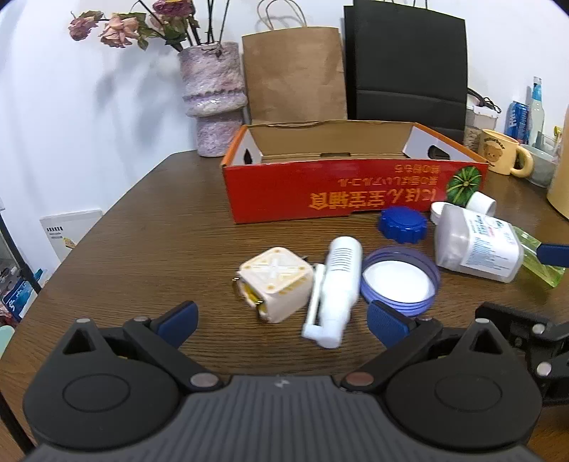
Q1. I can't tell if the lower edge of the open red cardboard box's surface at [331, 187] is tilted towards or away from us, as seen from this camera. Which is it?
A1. away

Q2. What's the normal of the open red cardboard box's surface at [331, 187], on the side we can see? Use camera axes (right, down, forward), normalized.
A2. [0.04, 0.60, -0.80]

